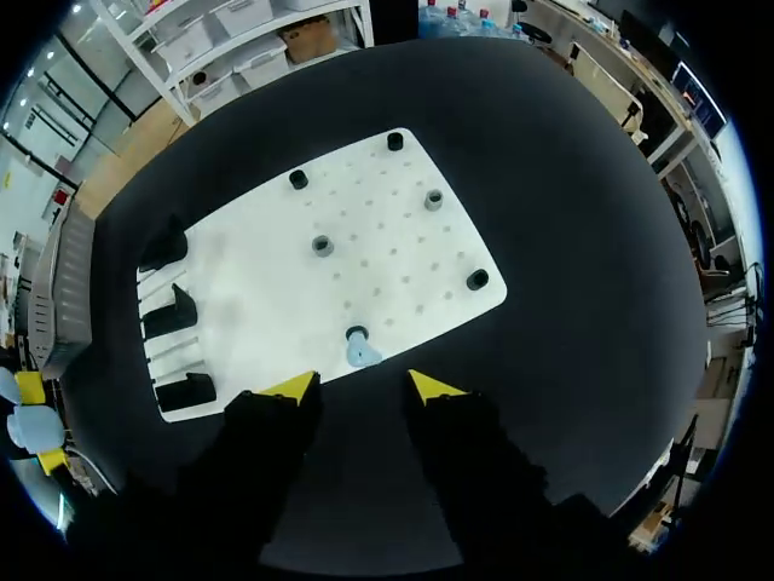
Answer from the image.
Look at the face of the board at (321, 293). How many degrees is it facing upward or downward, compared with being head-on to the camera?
11 deg up

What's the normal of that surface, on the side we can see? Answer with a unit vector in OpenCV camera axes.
[-0.02, -0.19, -0.98]

